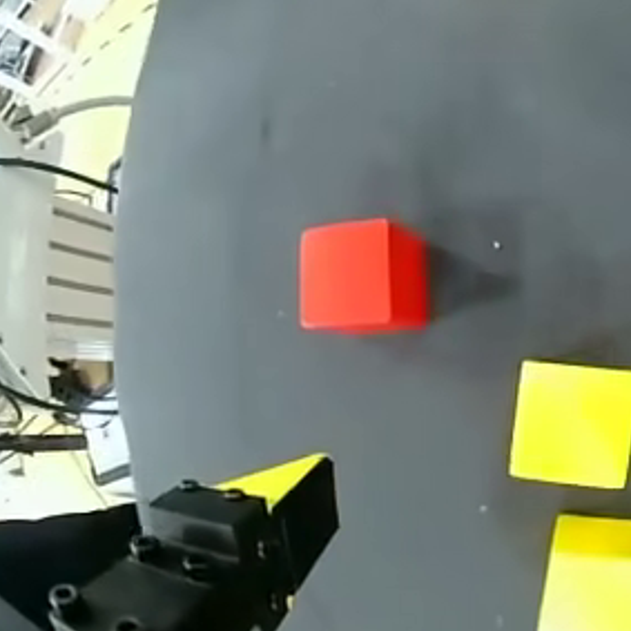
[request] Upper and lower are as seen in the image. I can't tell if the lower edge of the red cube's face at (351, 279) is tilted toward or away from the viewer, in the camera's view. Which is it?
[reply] toward
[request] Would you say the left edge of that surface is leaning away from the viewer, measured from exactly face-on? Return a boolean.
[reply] true
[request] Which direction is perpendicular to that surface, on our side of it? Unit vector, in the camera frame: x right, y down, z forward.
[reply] x=-0.51, y=-0.08, z=-0.85
